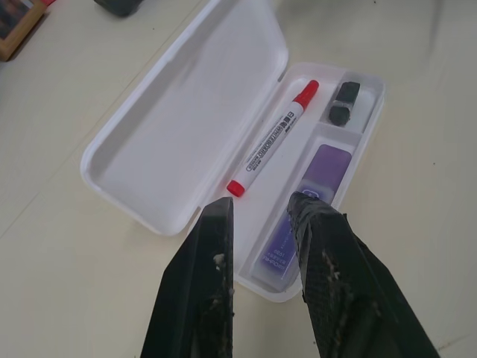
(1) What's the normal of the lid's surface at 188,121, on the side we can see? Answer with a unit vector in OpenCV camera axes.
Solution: (0.71, 0.28, -0.65)
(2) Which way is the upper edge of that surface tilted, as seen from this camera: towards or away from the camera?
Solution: Towards.
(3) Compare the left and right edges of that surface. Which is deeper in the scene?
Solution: Right.
